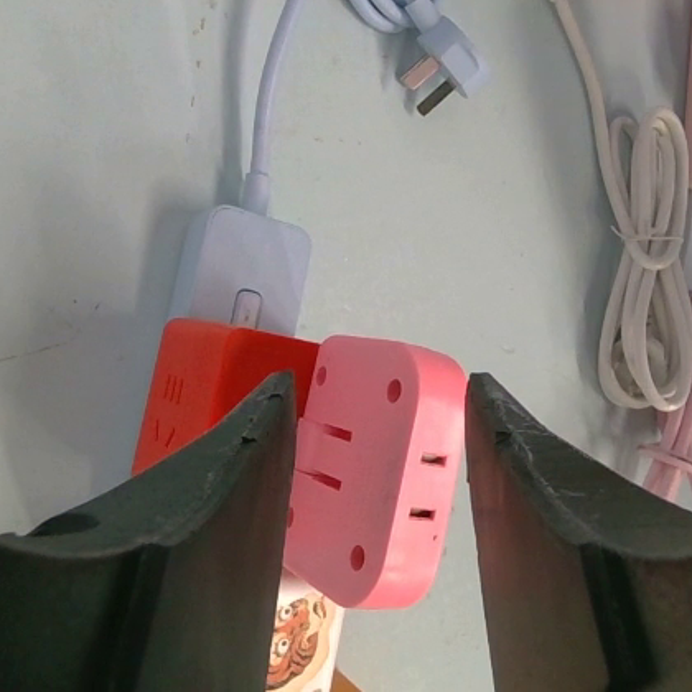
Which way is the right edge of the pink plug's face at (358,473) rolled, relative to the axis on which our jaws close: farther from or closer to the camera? closer
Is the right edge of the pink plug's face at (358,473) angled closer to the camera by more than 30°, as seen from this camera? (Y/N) Y
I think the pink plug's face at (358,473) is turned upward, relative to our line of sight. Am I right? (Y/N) Y
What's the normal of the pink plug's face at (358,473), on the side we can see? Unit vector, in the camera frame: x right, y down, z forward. [-0.81, -0.22, -0.55]
